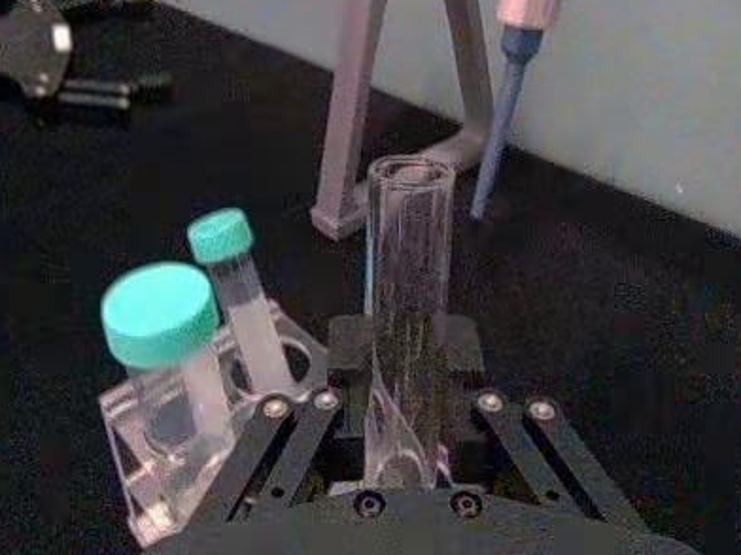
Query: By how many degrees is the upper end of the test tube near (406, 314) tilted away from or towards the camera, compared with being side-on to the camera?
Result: towards by 27 degrees
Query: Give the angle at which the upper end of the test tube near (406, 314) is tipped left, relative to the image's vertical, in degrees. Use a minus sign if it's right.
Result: -1
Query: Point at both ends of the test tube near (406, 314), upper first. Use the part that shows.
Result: (408, 157) and (404, 488)
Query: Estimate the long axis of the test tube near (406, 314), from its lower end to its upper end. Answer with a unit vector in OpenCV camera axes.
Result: (0.00, -0.92, -0.40)
